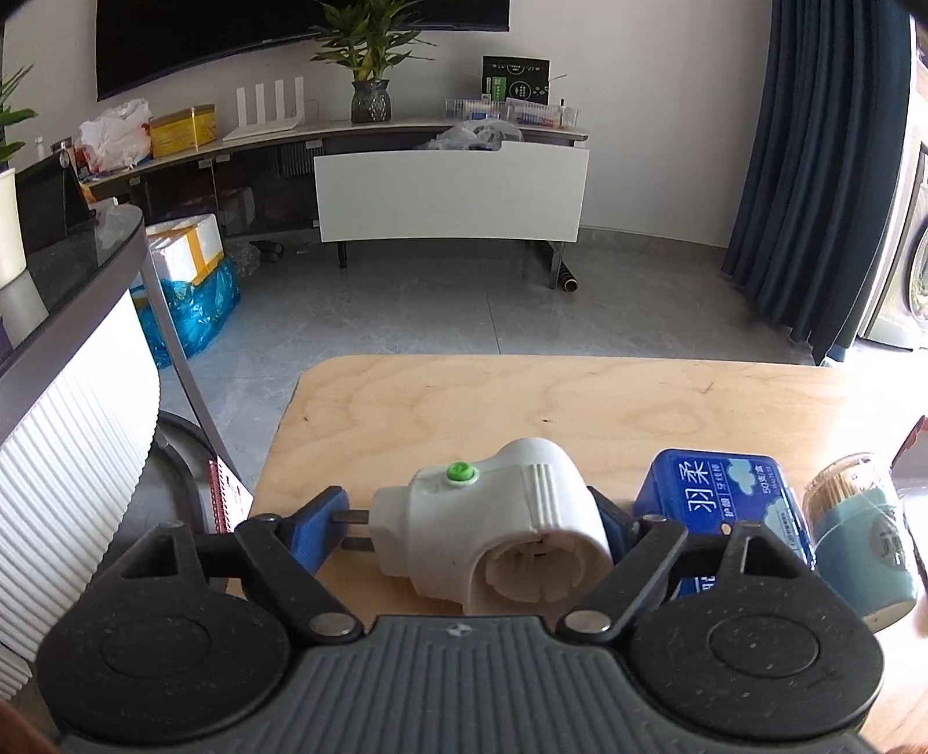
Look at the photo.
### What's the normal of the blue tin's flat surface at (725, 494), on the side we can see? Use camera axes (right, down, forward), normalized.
x=0.01, y=-0.78, z=-0.62

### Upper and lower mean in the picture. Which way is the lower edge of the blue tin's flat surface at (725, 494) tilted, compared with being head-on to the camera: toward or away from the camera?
Toward.

